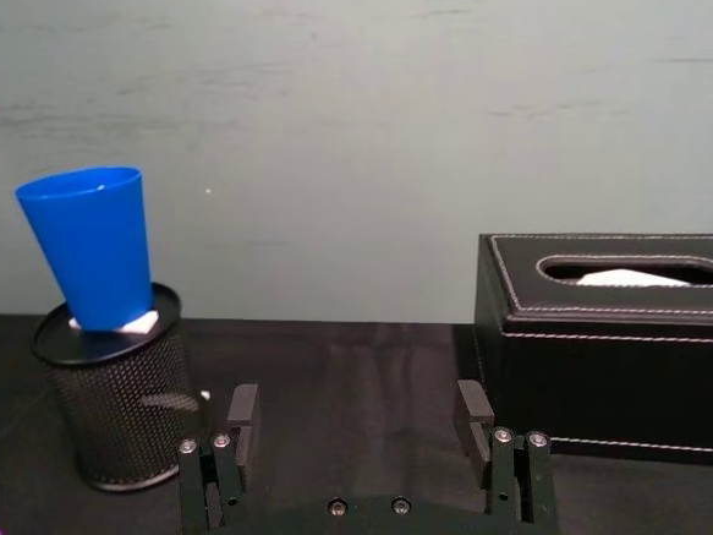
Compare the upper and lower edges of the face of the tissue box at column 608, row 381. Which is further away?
Lower.
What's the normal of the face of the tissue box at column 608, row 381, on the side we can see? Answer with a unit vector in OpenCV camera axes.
x=-0.11, y=0.45, z=-0.89
